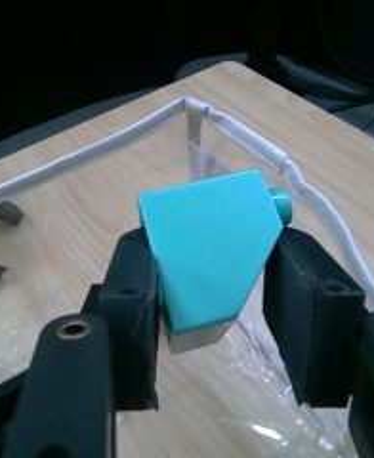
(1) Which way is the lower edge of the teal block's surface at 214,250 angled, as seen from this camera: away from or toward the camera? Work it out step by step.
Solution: Normal (right, down, forward): [0.05, -0.38, -0.92]
Result: toward
